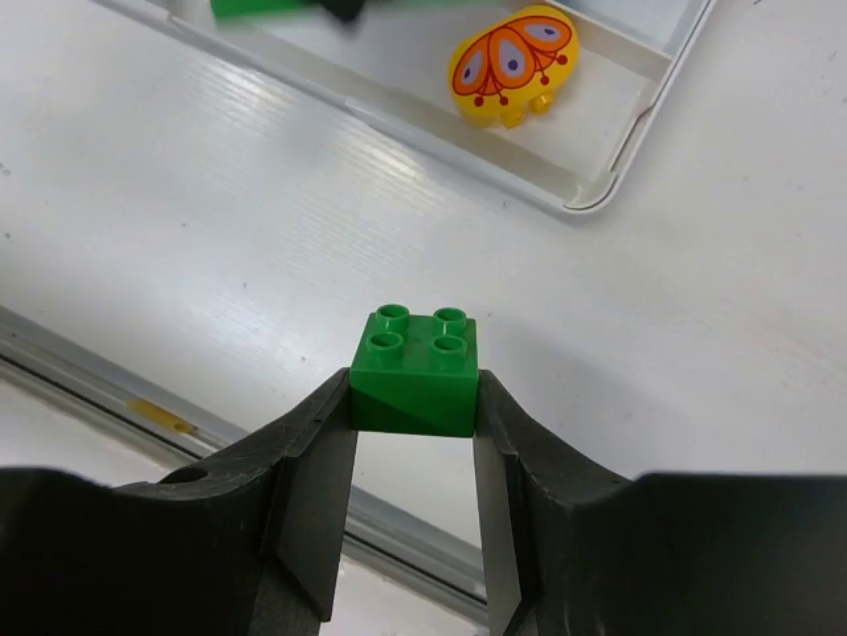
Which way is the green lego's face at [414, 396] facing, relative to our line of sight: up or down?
down
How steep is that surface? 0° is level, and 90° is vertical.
17 degrees
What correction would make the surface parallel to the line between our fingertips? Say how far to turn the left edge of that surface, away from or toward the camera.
turn it 3 degrees toward the camera
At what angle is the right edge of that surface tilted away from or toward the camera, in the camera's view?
6 degrees toward the camera
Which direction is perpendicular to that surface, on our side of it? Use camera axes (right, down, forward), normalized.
(-0.08, 0.47, -0.88)
